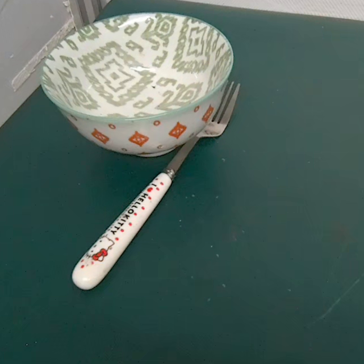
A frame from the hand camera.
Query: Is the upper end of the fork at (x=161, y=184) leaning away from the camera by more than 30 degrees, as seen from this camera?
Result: Yes
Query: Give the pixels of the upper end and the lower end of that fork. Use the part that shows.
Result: (x=244, y=88) and (x=75, y=284)
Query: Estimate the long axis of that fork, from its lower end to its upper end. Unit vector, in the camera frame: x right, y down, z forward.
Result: [0.51, -0.58, 0.63]
